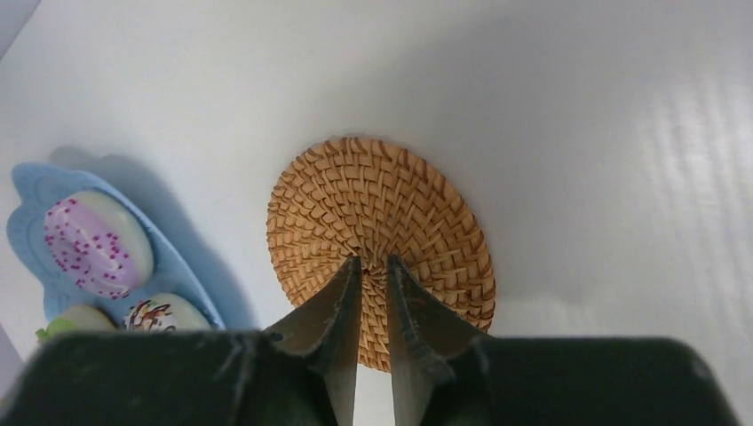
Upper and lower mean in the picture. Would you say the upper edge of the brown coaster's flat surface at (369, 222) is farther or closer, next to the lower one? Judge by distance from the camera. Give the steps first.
Normal (right, down, forward): x=-0.49, y=0.25, z=-0.83
Result: closer
